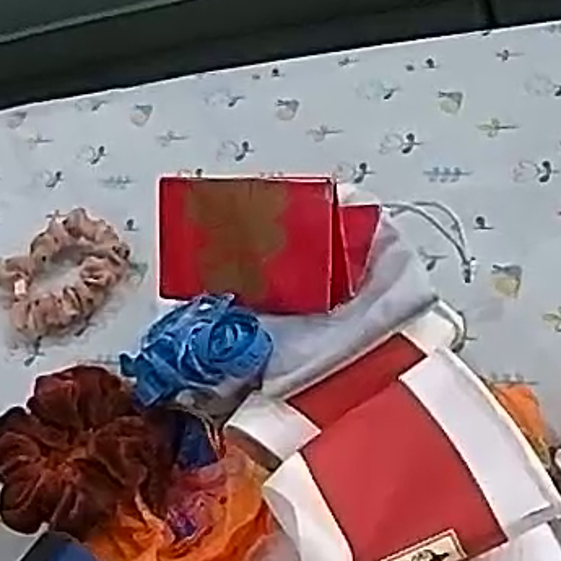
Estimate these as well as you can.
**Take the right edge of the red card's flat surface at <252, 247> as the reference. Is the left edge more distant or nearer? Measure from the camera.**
more distant

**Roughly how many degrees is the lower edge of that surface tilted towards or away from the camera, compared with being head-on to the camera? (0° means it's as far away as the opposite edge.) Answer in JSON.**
{"direction": "away", "degrees": 10}

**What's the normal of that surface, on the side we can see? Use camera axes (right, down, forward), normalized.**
(-0.56, 0.16, -0.81)

